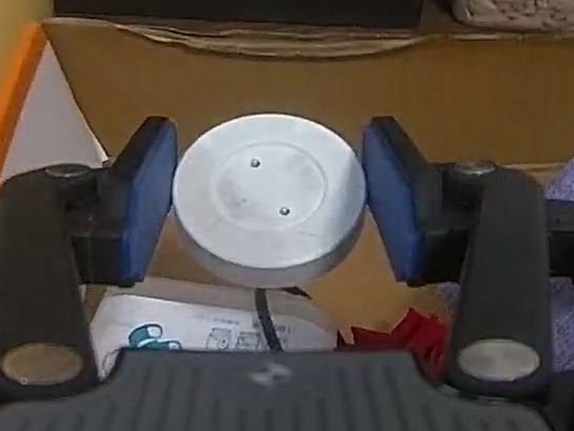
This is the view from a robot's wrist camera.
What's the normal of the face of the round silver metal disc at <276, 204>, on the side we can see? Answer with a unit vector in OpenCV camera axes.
(-0.01, -0.54, -0.84)
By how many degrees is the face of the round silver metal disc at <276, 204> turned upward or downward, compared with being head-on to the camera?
up by 33 degrees
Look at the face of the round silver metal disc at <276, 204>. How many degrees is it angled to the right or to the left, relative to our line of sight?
left by 1 degree
